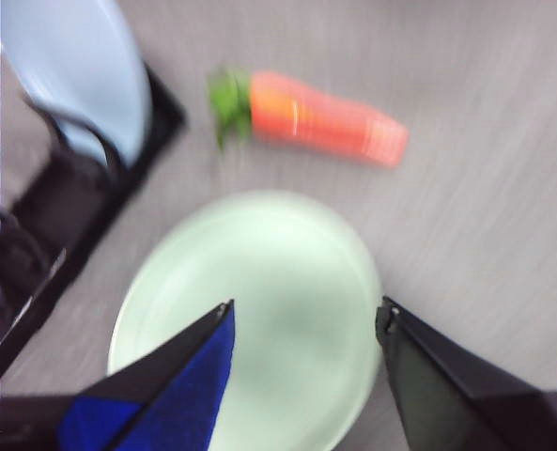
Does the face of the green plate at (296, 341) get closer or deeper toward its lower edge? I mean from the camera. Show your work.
Normal (right, down, forward): [-0.35, -0.40, -0.85]
Result: closer
